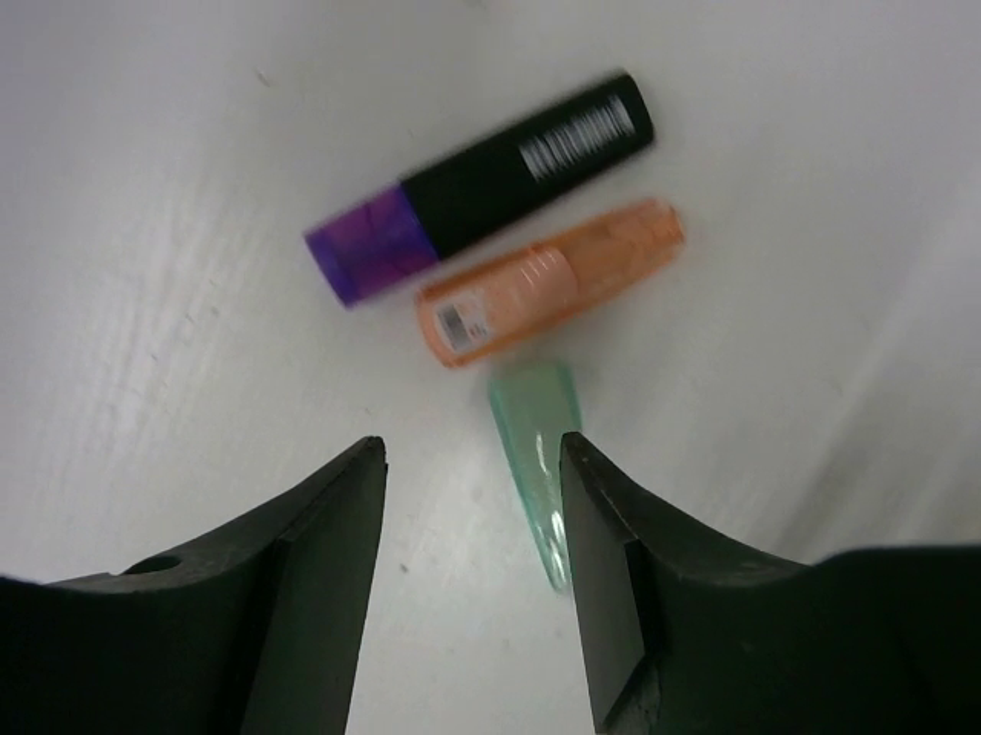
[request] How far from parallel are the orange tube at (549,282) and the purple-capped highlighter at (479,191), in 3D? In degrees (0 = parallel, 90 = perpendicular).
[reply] 4°.
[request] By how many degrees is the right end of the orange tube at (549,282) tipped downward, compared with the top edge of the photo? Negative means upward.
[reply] -25
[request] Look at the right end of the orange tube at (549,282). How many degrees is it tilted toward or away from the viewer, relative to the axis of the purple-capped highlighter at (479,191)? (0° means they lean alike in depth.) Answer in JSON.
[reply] {"direction": "away", "degrees": 1}
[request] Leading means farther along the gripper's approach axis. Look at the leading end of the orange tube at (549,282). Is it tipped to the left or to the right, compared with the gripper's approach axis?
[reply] Right.
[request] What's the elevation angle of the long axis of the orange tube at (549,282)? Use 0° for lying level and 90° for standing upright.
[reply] 3°.
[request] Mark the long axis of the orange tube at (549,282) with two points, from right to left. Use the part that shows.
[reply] (680,222) and (425,339)
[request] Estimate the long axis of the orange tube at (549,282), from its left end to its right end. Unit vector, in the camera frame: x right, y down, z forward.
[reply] x=0.91, y=-0.42, z=-0.01
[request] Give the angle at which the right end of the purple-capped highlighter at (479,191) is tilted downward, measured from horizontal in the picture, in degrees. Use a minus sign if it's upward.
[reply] -29
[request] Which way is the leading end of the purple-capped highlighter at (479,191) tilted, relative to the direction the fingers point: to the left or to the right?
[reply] Right.
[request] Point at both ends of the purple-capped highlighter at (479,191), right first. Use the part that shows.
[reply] (642,99) and (326,278)
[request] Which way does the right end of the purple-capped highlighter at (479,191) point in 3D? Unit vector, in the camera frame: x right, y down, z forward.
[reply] x=0.87, y=-0.48, z=-0.04
